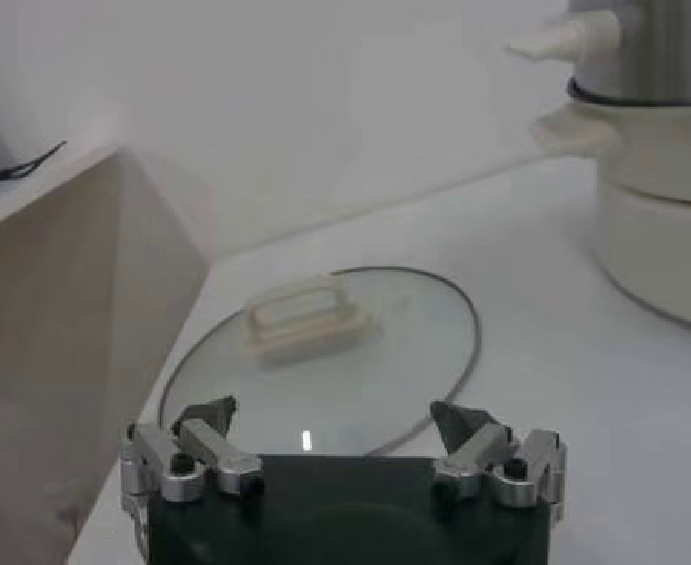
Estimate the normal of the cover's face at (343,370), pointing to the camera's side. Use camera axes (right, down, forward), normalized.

(-0.30, -0.82, -0.48)

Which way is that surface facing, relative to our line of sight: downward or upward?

upward

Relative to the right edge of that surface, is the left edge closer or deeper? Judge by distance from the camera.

deeper

